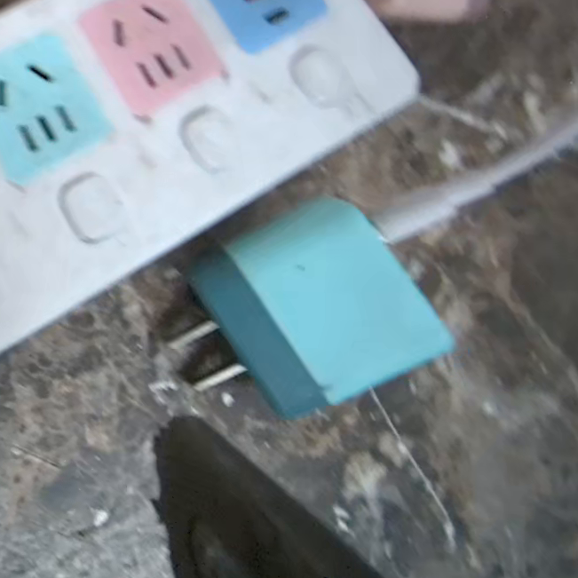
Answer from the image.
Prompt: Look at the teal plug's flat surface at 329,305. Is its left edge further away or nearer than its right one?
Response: nearer

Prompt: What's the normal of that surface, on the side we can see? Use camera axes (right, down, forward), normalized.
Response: x=0.56, y=-0.06, z=-0.83

